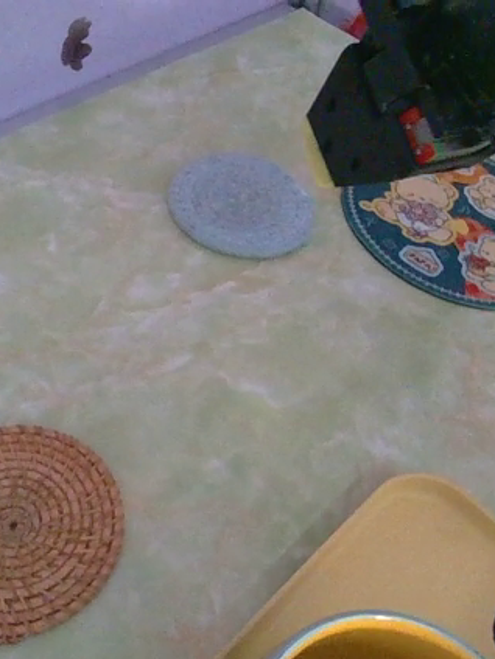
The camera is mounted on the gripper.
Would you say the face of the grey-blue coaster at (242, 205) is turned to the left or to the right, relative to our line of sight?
To the right
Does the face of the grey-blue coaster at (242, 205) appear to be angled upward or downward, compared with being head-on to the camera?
Upward
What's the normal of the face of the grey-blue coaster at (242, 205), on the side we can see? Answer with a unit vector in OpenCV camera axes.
x=0.18, y=-0.61, z=-0.78
